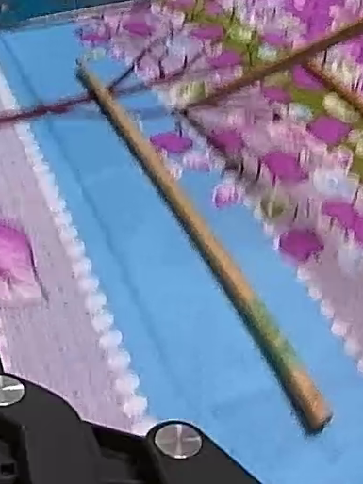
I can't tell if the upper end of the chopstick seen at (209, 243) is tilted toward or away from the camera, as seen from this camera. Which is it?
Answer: Away.
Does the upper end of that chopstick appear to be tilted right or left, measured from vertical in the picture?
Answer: Left.
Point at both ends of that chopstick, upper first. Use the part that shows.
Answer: (77, 66) and (320, 429)
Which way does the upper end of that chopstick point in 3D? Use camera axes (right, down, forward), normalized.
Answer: (-0.45, -0.66, 0.61)
